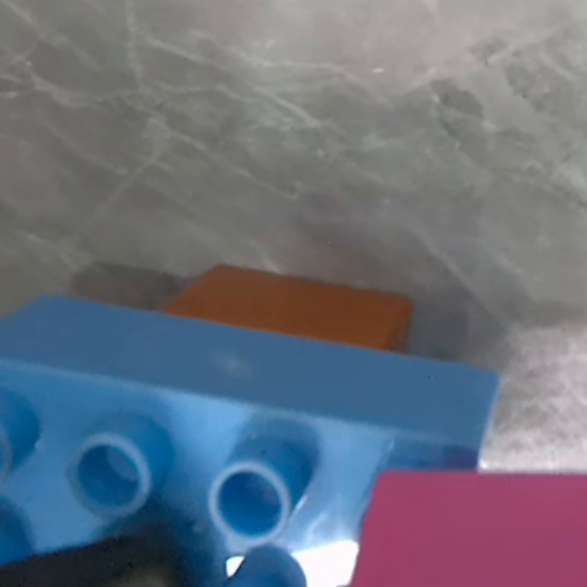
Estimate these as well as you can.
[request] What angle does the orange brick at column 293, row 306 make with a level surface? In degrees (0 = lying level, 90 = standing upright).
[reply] 2 degrees
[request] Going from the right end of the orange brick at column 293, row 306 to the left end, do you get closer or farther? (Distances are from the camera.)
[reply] farther
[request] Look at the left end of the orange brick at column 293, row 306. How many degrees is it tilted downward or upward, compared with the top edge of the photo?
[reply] up by 10 degrees
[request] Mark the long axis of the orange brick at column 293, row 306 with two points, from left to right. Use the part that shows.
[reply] column 170, row 286 and column 409, row 326
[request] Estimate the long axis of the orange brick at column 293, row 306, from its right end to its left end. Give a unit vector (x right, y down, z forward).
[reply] x=-0.93, y=-0.17, z=0.32
